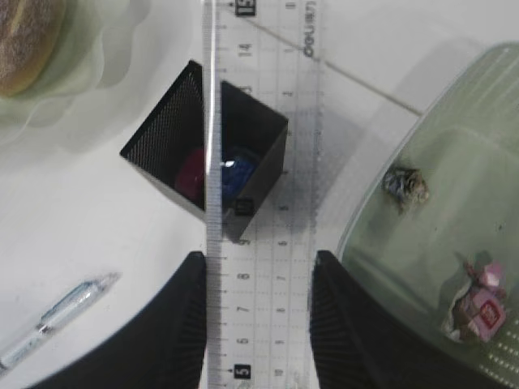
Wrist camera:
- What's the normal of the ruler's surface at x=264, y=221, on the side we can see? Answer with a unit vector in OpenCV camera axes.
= x=0.05, y=0.22, z=-0.97
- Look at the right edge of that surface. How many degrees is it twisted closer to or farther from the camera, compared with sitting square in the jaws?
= farther by 1 degree
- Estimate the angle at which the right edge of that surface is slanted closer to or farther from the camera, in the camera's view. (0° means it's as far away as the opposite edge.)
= farther by 4 degrees
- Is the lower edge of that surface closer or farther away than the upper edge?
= farther away
